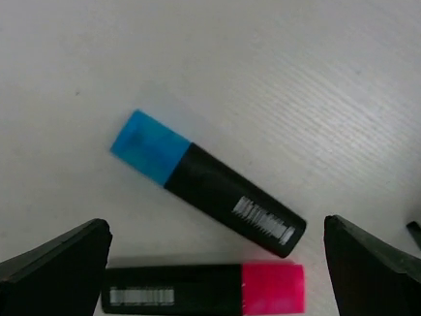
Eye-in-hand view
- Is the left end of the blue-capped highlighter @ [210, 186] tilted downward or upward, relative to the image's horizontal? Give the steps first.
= Ends: left [121, 129]; right [297, 242]
Result: Upward
